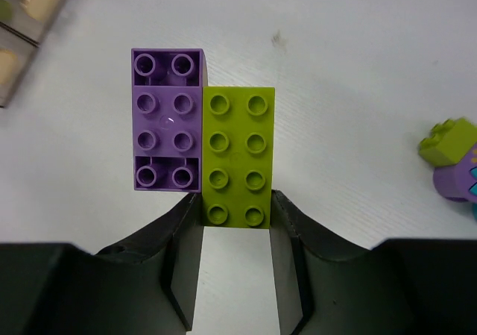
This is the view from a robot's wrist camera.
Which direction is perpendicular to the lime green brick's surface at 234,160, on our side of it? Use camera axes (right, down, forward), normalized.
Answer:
[-0.06, 0.15, -0.99]
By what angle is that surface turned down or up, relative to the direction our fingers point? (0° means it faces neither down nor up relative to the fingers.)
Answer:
Up by 43 degrees.
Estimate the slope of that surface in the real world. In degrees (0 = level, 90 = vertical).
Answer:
14 degrees.
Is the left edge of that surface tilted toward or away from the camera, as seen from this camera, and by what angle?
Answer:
Away from the camera by 4 degrees.
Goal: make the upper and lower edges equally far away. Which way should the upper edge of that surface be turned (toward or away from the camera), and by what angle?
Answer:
Turn it away from the camera by 8 degrees.
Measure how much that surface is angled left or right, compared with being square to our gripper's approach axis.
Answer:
Left by 4 degrees.
